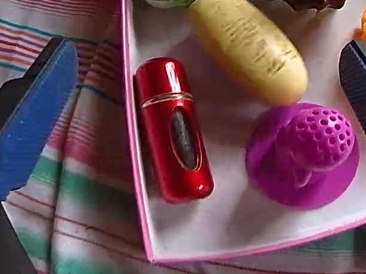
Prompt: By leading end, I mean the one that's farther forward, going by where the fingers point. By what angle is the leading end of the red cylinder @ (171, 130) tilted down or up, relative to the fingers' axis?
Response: 31 deg up

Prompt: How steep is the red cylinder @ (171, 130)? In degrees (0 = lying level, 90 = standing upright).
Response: 1 deg

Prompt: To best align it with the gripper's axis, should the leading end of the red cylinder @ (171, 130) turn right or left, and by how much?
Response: Turn it 17 deg right

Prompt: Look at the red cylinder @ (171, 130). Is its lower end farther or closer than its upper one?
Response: Closer

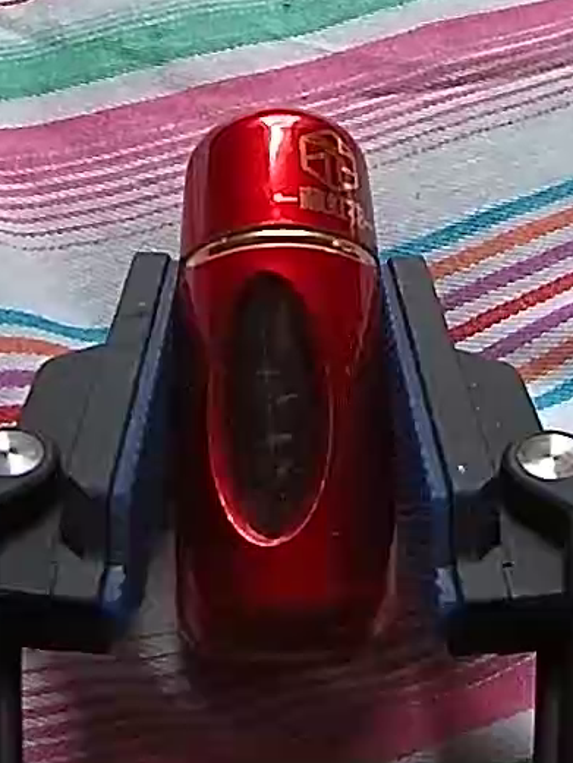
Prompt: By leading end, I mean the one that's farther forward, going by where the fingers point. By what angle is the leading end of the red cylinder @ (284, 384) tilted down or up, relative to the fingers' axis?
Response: 41 deg up

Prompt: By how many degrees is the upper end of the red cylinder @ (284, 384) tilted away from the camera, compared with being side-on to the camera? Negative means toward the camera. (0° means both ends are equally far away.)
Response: 14

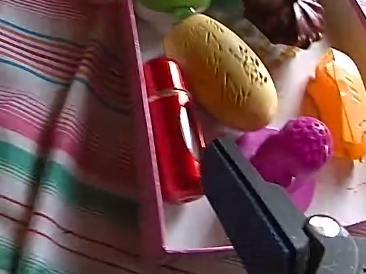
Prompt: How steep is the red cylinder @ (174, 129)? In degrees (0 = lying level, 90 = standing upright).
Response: 3 deg

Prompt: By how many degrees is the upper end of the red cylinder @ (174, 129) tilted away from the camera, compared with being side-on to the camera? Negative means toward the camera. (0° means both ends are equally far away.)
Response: 24

